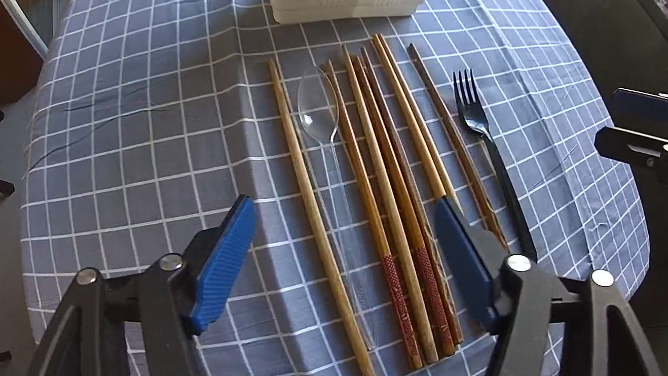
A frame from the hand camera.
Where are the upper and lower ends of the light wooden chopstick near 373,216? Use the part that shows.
327,61 and 419,368
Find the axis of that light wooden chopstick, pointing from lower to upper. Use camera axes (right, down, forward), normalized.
[-0.25, -0.95, 0.20]
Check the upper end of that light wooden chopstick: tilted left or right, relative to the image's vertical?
Left.
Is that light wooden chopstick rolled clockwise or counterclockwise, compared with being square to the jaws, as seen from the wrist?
Counterclockwise.
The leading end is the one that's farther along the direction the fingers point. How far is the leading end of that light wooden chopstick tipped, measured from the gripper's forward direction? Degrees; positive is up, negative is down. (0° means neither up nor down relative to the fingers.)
51
